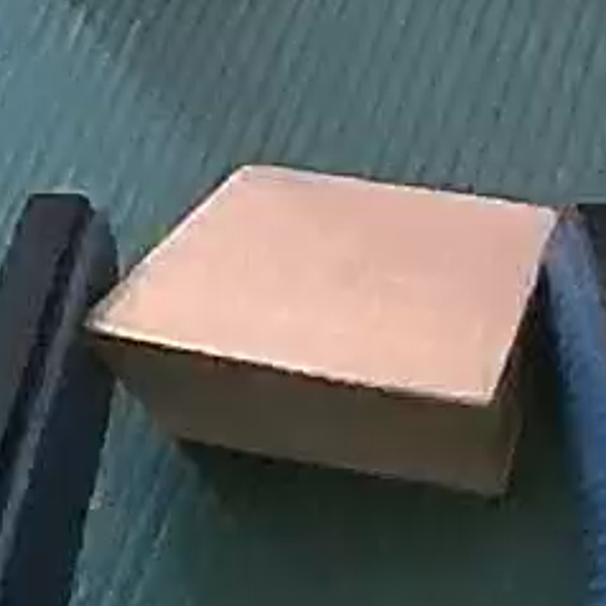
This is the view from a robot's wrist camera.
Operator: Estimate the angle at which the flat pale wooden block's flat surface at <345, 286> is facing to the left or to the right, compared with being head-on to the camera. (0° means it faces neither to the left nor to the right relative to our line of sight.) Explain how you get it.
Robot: Normal (right, down, forward): [-0.03, -0.76, -0.65]
Result: 2 degrees to the left.
